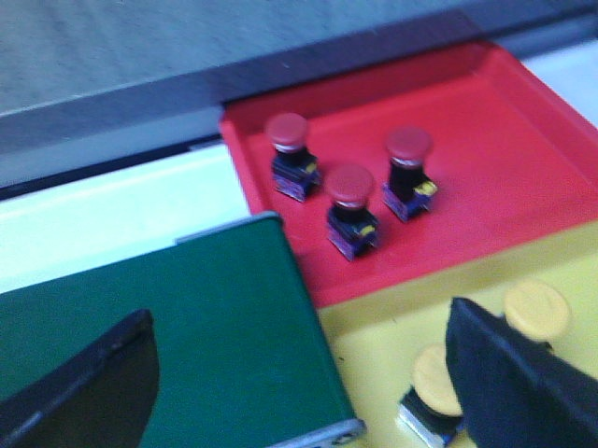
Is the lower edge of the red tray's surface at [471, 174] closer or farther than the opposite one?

Closer.

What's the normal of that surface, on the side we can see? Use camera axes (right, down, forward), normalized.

x=-0.06, y=-0.62, z=-0.79

